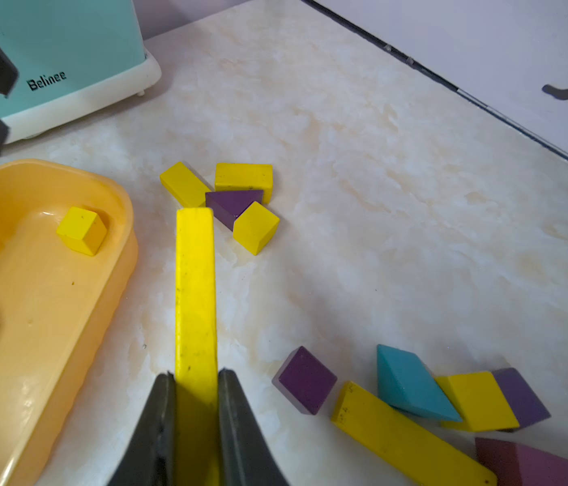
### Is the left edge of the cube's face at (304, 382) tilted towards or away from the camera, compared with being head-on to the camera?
towards

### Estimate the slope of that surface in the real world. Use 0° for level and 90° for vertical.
3°

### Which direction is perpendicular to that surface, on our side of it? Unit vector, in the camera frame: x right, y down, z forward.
[0.15, -0.49, -0.86]

